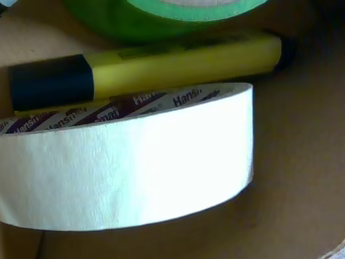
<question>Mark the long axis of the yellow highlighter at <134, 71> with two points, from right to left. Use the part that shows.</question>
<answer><294, 45> and <10, 92></answer>
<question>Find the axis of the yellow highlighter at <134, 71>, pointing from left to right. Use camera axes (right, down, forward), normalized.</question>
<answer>[0.94, -0.13, 0.33]</answer>
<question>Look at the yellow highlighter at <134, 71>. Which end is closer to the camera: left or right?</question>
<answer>left</answer>
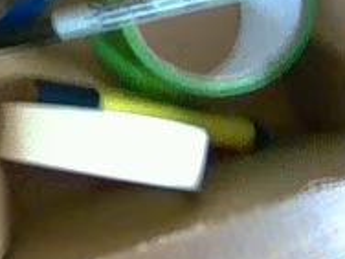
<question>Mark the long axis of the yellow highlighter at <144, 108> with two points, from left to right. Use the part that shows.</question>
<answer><35, 84> and <270, 136></answer>
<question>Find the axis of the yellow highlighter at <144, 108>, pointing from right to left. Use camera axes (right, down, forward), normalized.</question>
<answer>[-0.90, -0.22, -0.37]</answer>
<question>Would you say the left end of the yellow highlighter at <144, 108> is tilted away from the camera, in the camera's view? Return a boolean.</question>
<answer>false</answer>
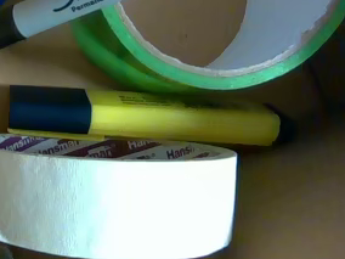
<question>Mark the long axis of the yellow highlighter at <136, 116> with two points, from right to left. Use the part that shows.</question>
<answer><294, 129> and <8, 106></answer>
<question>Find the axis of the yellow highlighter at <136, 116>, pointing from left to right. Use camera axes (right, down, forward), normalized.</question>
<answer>[0.91, 0.08, 0.41]</answer>
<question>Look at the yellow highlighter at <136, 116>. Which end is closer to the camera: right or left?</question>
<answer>left</answer>
